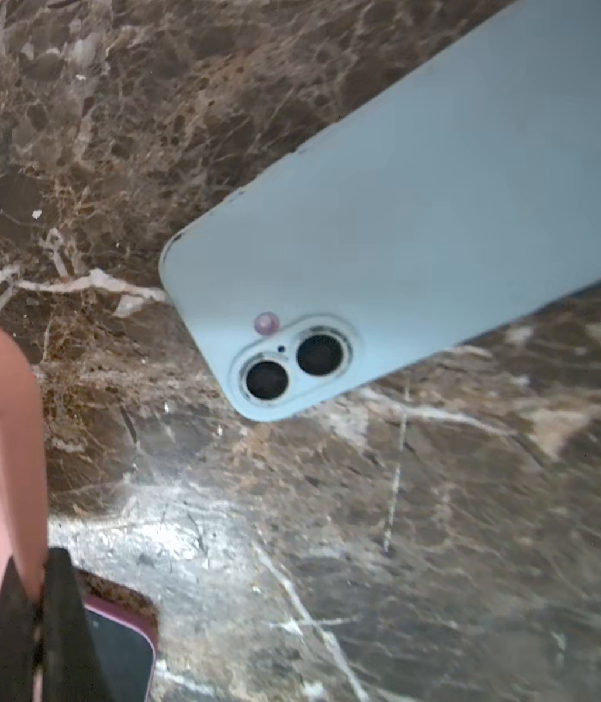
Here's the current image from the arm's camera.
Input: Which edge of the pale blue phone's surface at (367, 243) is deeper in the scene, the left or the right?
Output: right
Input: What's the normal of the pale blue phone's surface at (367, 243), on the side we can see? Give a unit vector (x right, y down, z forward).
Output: [0.20, 0.17, -0.97]
